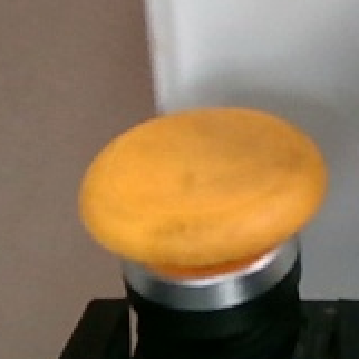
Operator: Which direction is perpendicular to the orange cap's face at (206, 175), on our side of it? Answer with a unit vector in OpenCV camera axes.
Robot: (-0.11, -0.77, -0.63)
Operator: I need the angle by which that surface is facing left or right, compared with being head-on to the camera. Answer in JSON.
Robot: {"direction": "left", "degrees": 9}
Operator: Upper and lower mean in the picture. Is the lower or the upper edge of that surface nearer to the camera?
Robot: lower
